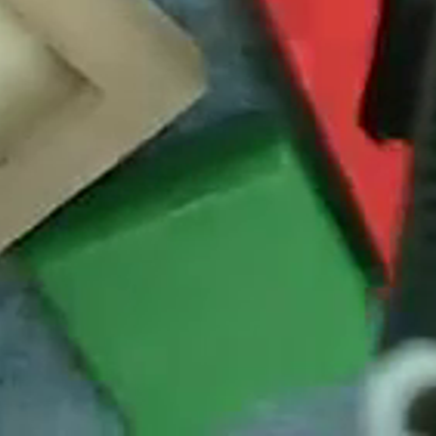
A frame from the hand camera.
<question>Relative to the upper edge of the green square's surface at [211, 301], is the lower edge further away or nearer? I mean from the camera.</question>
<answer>Further away.</answer>
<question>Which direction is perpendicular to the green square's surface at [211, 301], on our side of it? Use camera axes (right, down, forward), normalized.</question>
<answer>[0.15, 0.66, -0.74]</answer>
